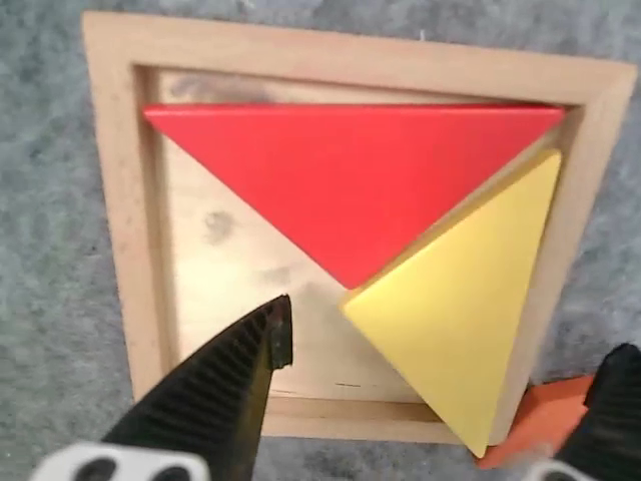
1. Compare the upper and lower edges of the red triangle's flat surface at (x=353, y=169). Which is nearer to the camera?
The upper edge.
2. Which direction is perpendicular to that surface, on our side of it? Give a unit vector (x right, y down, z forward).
(0.03, 0.47, -0.88)
